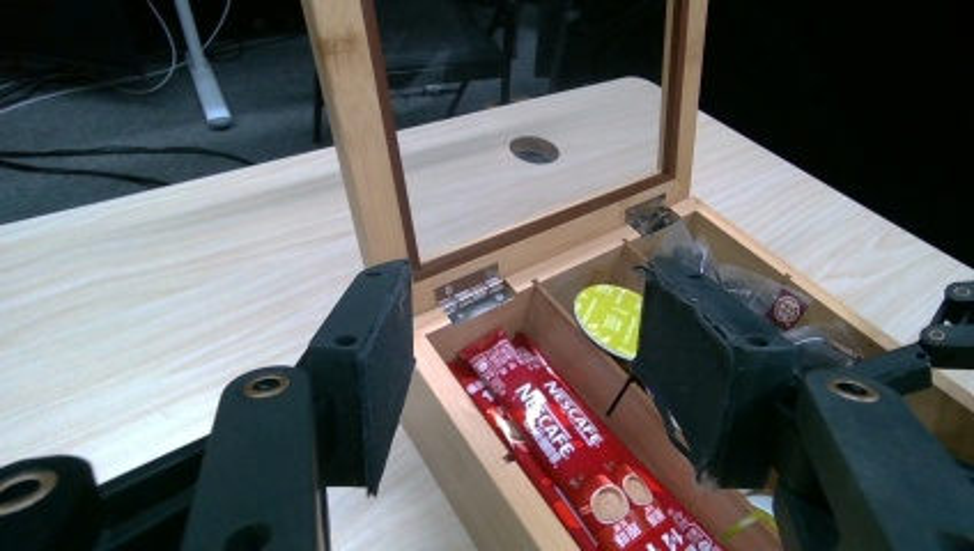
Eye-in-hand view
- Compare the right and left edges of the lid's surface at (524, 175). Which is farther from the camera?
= right
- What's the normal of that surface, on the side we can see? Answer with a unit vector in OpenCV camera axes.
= x=0.58, y=0.25, z=-0.77
